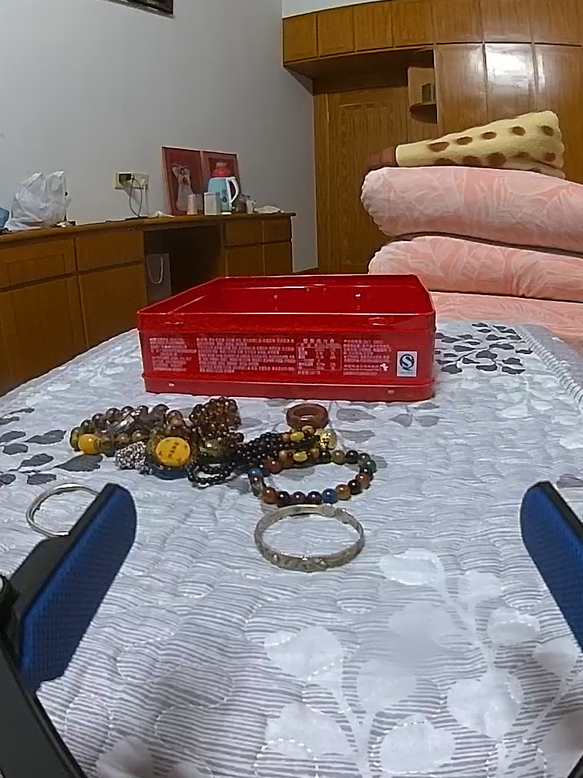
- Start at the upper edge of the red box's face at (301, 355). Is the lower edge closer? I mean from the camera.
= No
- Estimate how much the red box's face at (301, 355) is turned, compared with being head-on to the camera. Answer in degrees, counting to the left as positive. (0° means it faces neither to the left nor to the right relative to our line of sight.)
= 10
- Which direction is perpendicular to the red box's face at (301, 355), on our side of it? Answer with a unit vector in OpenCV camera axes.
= (-0.19, 0.33, -0.92)
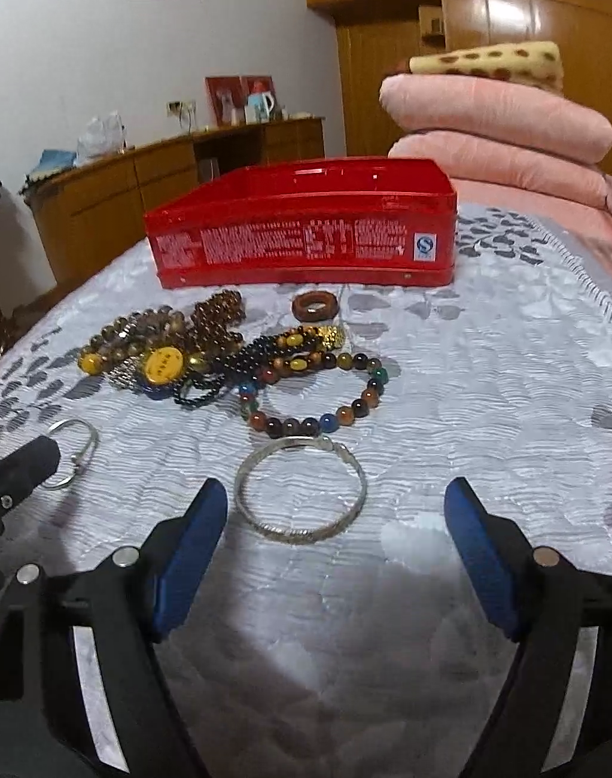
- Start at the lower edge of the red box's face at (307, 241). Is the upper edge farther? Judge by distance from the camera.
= No
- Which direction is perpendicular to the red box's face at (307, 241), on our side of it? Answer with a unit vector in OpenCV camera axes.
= (-0.23, 0.65, -0.72)
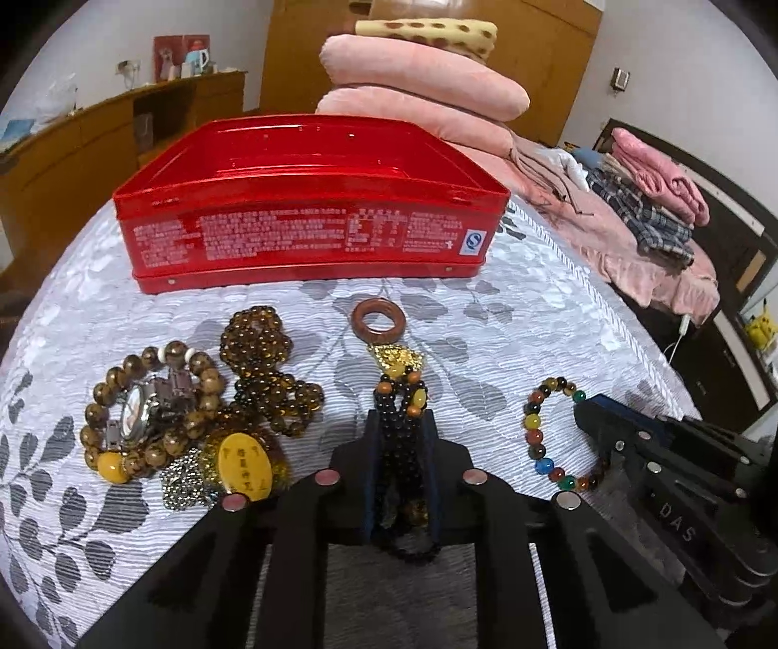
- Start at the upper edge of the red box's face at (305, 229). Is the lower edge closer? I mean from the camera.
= No
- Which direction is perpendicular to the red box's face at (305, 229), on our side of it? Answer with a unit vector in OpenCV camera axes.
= (0.25, 0.72, -0.65)
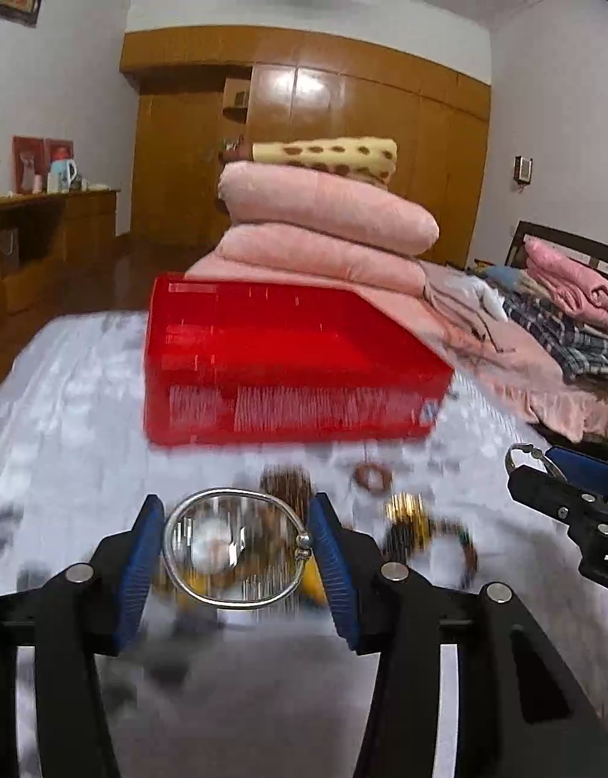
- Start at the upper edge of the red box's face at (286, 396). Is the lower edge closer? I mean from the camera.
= No
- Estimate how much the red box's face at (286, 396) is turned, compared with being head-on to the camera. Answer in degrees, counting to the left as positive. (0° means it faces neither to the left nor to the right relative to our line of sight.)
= -18
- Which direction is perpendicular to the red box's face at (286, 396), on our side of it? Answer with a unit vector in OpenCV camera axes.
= (0.31, 0.49, -0.81)
